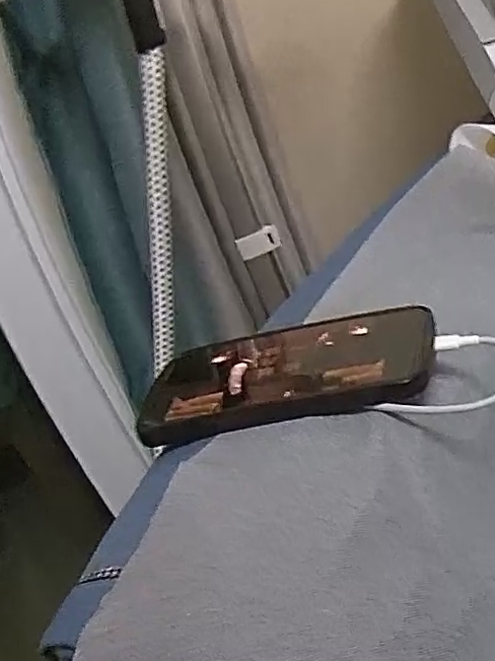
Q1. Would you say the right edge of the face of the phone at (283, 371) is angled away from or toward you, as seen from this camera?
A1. Toward me.

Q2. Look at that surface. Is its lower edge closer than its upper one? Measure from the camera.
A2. Yes.

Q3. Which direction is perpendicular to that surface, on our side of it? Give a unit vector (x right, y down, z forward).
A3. [-0.31, -0.85, -0.43]

